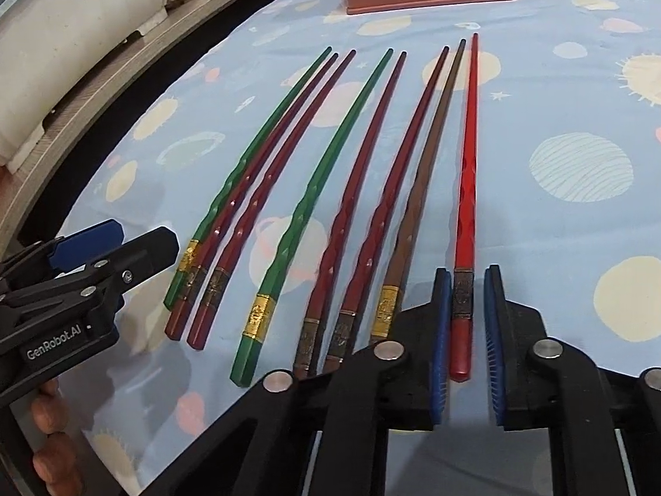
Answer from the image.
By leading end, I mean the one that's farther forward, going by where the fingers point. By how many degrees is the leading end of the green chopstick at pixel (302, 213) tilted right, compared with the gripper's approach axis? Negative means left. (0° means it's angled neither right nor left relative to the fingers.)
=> 8
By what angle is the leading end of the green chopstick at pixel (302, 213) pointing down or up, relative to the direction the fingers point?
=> 34 degrees up
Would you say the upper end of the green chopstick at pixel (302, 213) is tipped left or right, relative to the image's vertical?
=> right
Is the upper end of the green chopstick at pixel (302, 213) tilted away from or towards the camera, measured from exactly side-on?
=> away
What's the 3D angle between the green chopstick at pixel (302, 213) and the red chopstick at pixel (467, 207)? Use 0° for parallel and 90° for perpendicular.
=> 5 degrees
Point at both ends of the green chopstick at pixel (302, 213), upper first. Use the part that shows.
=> (391, 49) and (238, 385)
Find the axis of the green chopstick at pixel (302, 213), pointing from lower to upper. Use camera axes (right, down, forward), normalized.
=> x=0.33, y=-0.84, z=0.44
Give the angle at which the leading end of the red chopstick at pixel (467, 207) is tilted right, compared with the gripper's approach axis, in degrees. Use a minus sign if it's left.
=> 2
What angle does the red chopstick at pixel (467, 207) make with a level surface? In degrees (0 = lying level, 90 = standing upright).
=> 0 degrees
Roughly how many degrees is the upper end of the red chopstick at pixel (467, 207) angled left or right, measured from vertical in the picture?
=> 3 degrees right
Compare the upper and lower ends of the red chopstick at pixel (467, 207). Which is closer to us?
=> lower
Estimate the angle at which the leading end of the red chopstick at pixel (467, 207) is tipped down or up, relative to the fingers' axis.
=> 34 degrees up
